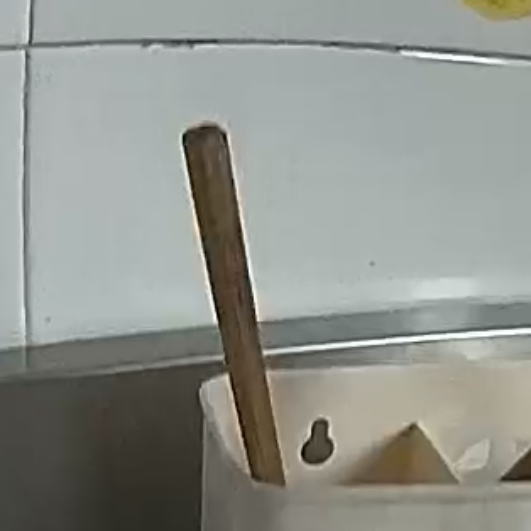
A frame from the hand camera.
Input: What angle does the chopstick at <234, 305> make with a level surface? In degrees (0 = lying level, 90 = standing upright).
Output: 68°
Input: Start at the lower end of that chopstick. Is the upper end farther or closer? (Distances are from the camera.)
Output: closer
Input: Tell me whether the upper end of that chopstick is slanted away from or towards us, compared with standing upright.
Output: towards
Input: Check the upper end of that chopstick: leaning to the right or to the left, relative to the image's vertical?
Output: left
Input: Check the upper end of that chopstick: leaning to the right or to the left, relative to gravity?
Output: left
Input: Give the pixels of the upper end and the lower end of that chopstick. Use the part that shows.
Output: <203, 123> and <269, 487>
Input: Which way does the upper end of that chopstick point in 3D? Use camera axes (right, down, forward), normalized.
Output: [-0.12, -0.76, -0.64]
